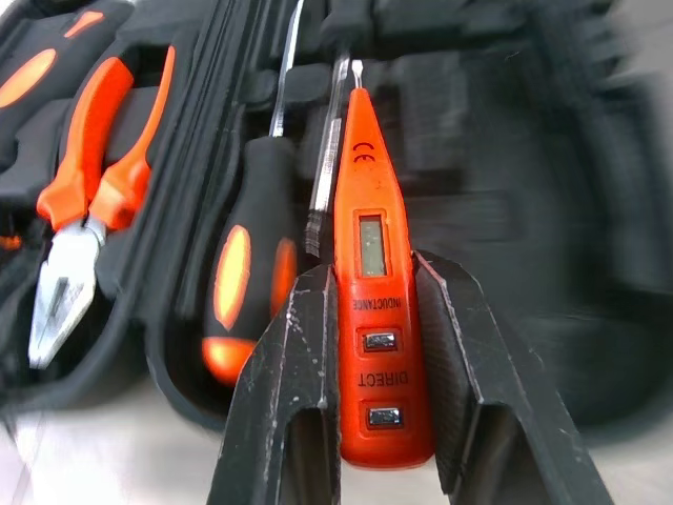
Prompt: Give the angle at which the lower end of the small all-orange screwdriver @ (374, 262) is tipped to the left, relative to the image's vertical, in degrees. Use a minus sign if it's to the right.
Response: -4

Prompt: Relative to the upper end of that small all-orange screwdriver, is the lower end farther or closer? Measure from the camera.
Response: closer

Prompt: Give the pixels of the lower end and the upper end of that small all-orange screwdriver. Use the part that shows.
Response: (388, 468) and (360, 60)

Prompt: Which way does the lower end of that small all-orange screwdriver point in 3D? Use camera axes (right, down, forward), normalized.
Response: [0.01, 0.84, -0.54]

